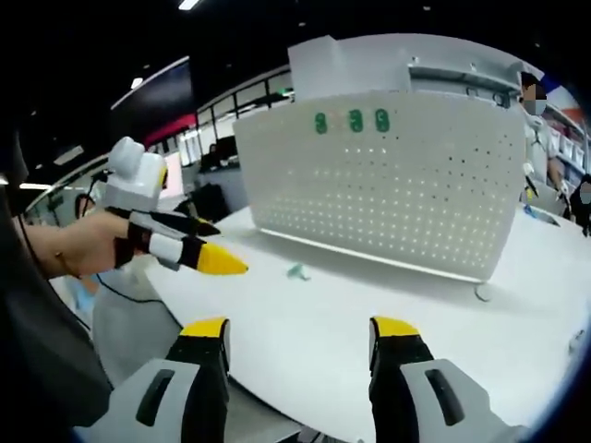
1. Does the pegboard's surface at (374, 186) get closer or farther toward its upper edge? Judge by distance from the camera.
Closer
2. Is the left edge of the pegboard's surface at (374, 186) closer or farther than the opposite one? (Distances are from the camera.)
Farther
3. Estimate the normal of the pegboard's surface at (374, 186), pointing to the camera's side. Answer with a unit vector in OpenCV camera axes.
x=-0.58, y=0.43, z=-0.69
